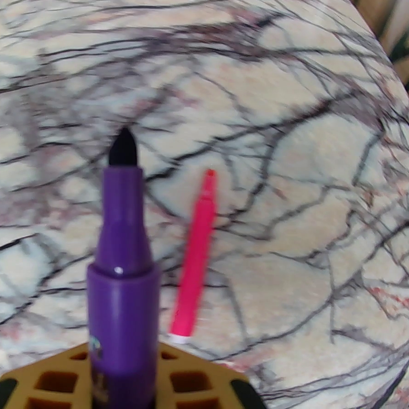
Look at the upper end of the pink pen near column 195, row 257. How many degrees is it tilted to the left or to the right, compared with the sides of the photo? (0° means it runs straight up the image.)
10° right

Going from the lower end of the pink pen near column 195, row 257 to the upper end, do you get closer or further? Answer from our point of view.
Further

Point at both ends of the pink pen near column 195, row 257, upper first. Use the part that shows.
column 209, row 169 and column 177, row 343

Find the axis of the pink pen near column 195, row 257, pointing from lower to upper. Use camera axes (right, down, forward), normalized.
[0.13, -0.94, 0.32]

